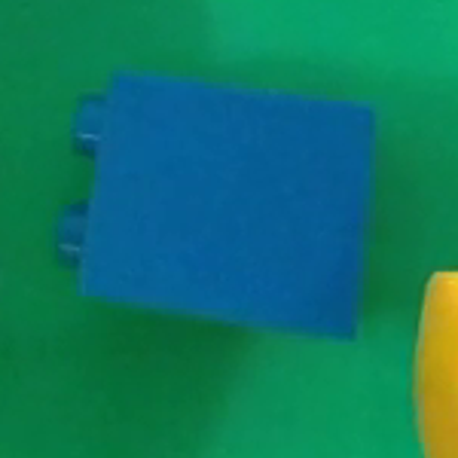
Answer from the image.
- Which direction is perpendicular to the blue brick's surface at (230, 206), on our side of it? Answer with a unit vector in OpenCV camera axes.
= (-0.03, 0.00, -1.00)
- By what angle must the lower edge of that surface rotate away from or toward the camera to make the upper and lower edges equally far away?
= turn it 1 degree away from the camera
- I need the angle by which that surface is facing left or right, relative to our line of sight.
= 2 degrees left
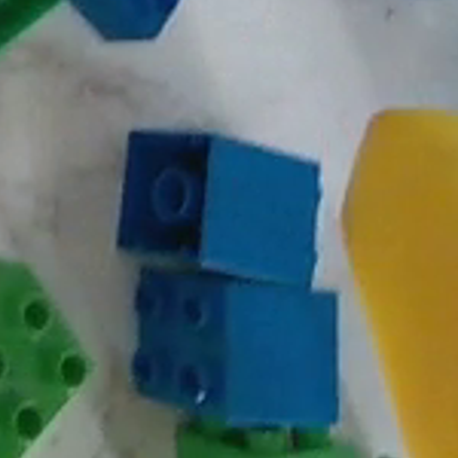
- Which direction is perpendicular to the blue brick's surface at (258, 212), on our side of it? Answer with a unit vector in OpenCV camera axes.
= (0.71, 0.06, -0.70)
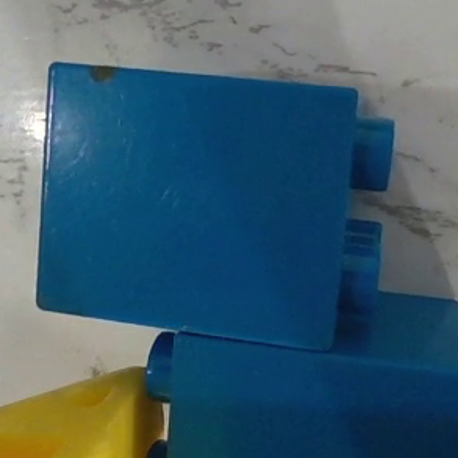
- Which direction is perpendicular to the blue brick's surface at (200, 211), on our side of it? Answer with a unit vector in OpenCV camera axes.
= (-0.24, 0.18, -0.95)
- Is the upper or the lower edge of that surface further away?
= lower
